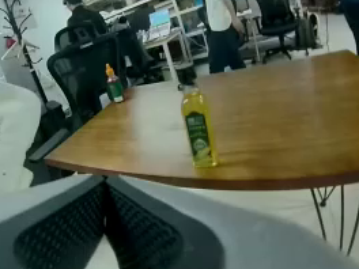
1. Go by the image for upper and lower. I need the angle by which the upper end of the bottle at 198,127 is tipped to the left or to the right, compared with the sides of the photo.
left by 11 degrees
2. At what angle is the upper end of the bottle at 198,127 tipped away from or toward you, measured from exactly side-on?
toward by 32 degrees
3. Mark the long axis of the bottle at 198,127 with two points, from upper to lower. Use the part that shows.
189,88 and 205,167
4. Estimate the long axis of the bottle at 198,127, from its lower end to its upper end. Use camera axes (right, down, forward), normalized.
(-0.19, -0.83, -0.52)
